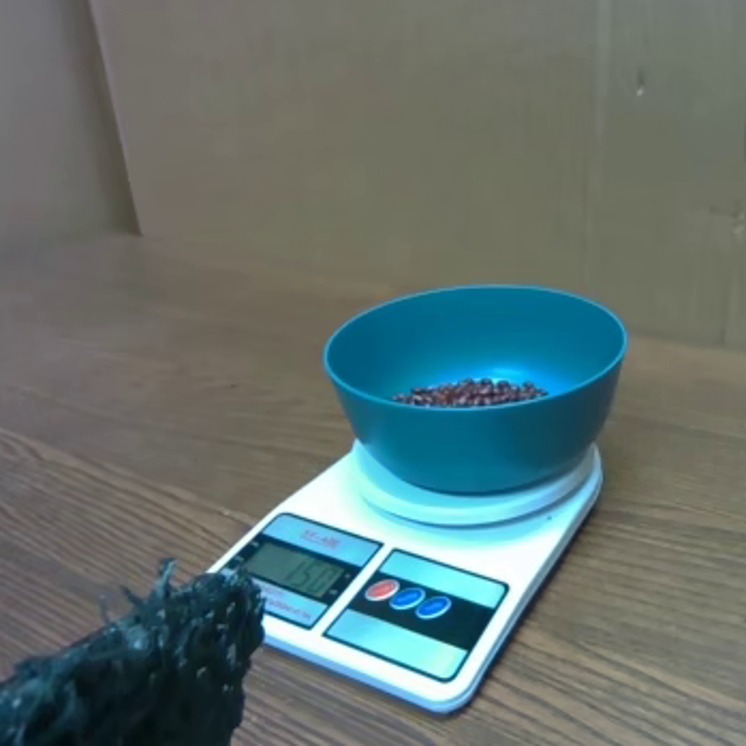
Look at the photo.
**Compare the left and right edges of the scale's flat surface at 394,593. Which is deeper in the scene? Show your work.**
Normal (right, down, forward): [-0.18, -0.84, -0.51]
Result: left

